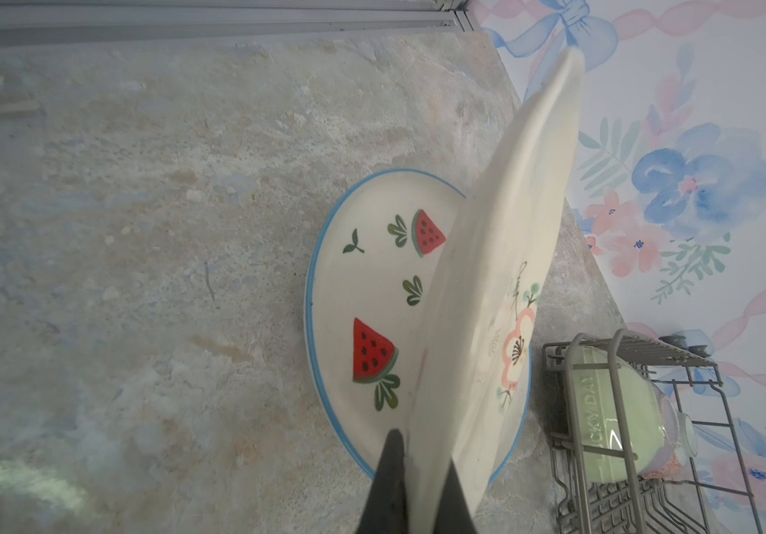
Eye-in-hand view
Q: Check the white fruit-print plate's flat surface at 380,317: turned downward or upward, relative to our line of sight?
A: up
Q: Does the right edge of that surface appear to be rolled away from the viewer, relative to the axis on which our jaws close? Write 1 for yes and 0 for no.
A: 1
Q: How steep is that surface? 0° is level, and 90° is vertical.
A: 4 deg
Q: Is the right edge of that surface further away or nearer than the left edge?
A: further away
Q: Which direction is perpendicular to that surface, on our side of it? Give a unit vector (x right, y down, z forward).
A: x=0.60, y=-0.26, z=-0.76
